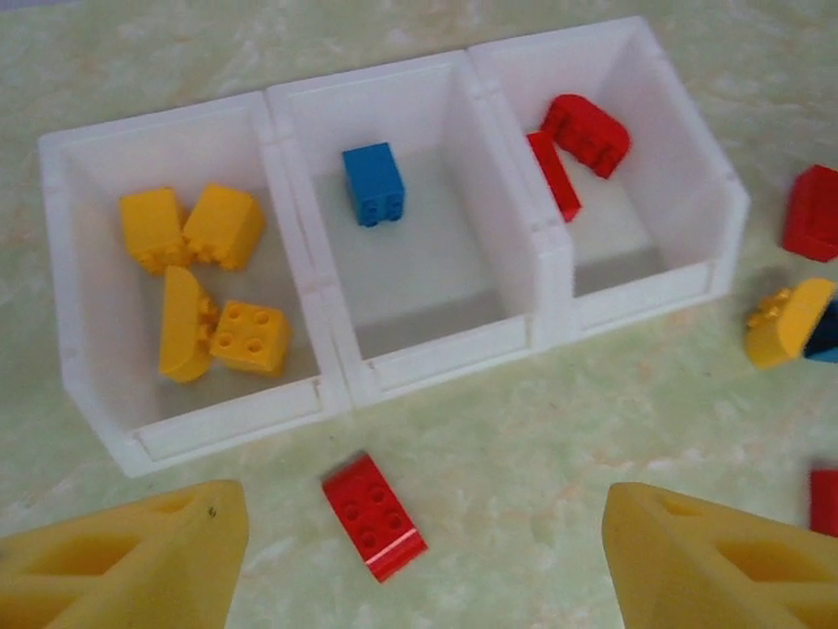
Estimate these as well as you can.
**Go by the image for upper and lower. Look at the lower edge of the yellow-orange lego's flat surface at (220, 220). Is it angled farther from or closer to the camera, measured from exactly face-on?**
Closer

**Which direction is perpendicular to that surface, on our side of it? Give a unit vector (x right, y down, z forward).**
[0.07, -0.31, -0.95]

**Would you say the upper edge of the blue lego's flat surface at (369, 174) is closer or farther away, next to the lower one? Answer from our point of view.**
Farther away

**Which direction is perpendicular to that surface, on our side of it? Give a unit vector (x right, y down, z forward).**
[0.06, -0.32, -0.94]

